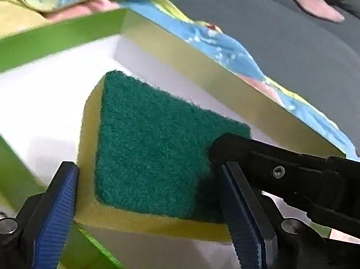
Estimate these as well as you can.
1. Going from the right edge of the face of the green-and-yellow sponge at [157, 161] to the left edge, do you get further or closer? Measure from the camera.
closer
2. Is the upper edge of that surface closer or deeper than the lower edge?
deeper
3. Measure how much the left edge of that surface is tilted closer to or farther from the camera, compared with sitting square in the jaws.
29° closer to the camera
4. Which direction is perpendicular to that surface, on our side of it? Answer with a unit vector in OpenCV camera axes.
x=0.57, y=-0.39, z=-0.72
